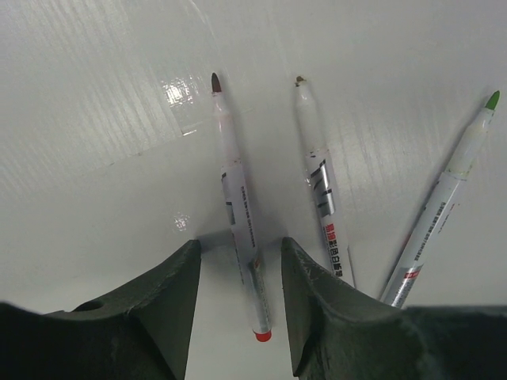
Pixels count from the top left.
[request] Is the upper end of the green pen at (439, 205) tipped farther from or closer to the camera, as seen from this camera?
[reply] closer to the camera
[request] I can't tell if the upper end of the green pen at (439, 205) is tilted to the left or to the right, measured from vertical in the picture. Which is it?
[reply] to the right
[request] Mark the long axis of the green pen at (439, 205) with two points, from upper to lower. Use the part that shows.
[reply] (496, 91) and (389, 305)
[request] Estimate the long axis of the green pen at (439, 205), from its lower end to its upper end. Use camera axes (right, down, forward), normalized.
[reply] [0.23, -0.91, -0.35]
